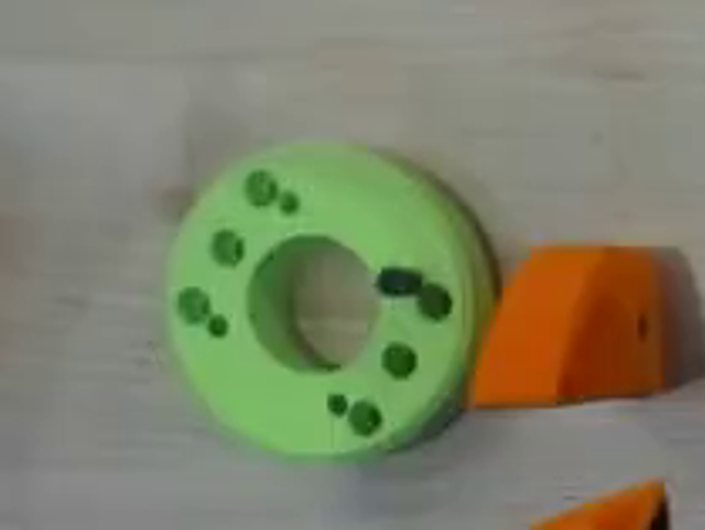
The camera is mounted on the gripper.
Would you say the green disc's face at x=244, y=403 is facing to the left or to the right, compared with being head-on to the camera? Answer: to the left
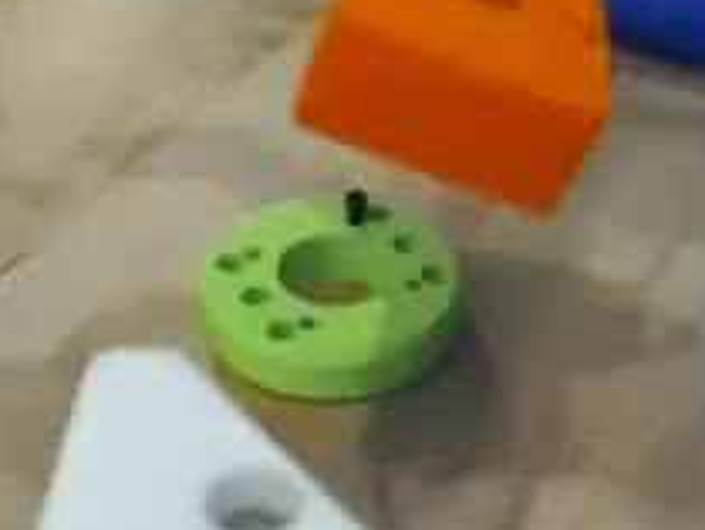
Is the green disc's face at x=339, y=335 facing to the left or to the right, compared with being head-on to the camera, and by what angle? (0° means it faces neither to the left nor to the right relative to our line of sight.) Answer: to the right by 1 degree
